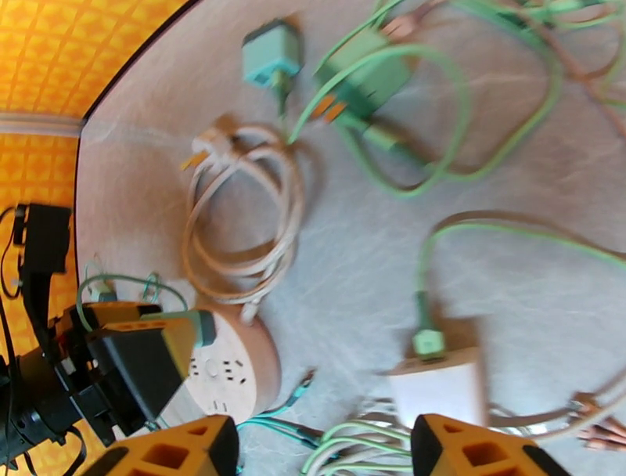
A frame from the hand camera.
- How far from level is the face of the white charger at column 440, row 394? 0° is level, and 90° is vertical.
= 2 degrees
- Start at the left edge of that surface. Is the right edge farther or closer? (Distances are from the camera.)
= closer
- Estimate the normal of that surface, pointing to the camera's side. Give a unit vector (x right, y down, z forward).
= (-0.52, 0.04, -0.85)
